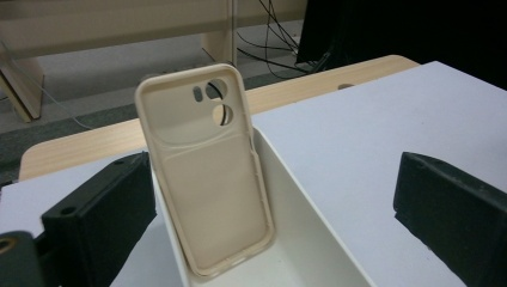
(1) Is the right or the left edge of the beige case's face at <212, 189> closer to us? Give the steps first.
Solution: Normal (right, down, forward): x=0.41, y=0.11, z=-0.90
Result: Left.
